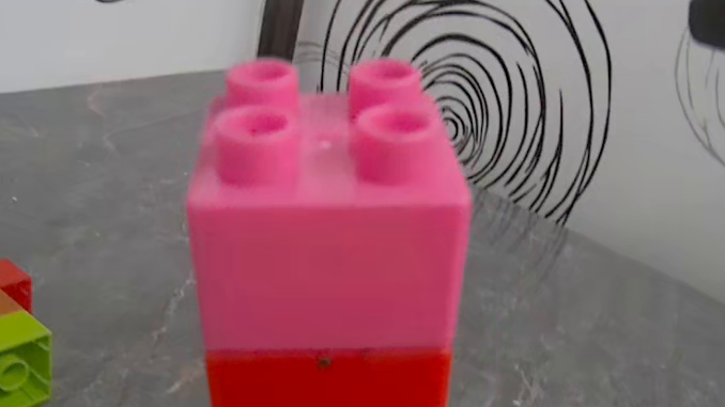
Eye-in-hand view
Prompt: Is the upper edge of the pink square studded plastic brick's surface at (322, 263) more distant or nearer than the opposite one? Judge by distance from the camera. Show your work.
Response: Normal (right, down, forward): [-0.02, 0.43, -0.90]
Result: Nearer

